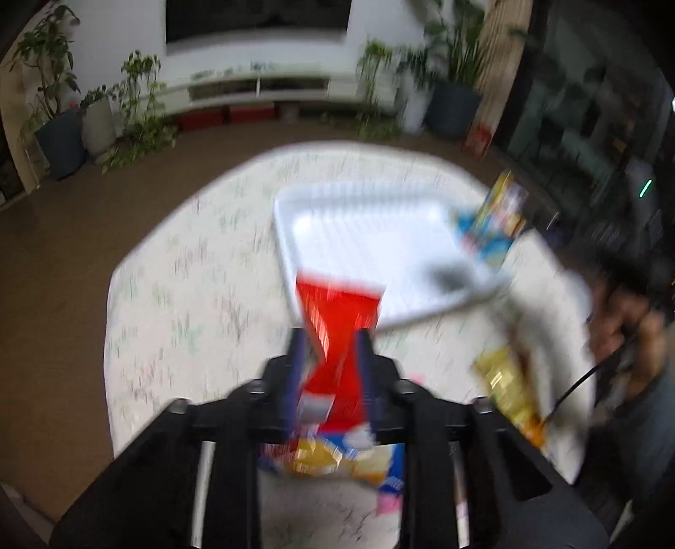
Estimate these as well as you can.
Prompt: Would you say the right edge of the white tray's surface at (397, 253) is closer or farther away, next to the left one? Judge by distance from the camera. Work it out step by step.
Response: Normal (right, down, forward): x=0.11, y=-0.61, z=-0.78
Result: farther away

